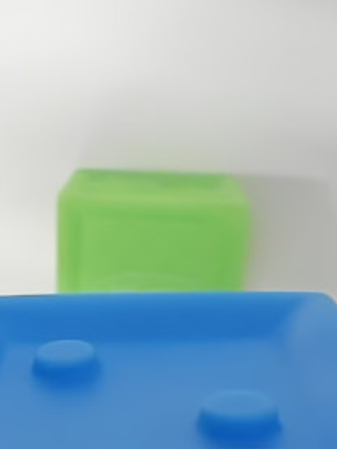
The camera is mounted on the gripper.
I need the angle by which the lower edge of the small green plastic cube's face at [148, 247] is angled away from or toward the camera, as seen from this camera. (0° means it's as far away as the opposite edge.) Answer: 10 degrees away.
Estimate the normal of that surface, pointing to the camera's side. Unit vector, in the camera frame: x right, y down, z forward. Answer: x=0.01, y=0.15, z=-0.99
